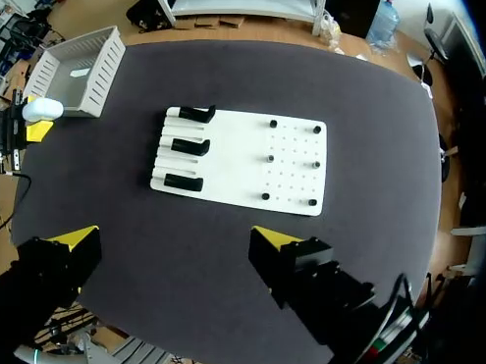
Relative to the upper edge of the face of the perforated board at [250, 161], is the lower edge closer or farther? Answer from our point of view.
closer
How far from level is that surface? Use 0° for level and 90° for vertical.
0°
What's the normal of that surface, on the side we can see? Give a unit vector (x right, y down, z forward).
[-0.02, -0.12, -0.99]
